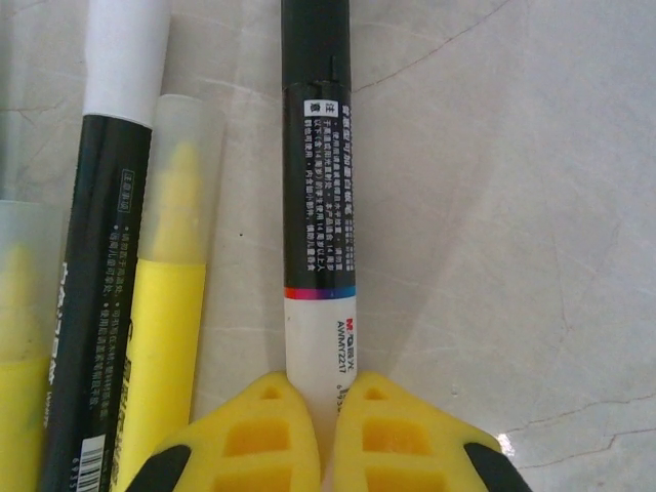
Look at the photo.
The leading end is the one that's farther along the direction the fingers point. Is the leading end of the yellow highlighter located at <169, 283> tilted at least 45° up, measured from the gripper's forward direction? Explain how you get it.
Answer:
Ends: upper <194, 98>; lower <143, 489>
Axis, lower to upper (right, down, forward): [0.10, -0.99, 0.09]
Fingers: [-0.02, -0.44, 0.90]
Result: Yep.
